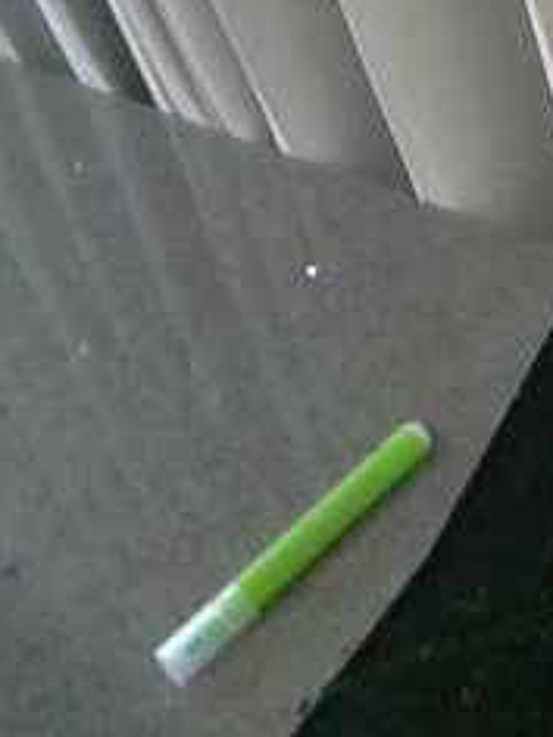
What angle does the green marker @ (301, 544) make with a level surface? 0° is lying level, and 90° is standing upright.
1°.
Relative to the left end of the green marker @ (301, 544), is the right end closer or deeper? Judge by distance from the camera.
Deeper.
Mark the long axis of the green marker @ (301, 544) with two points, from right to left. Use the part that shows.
(425, 429) and (164, 672)
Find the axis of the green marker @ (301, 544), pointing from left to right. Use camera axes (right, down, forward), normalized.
(0.75, -0.60, 0.26)
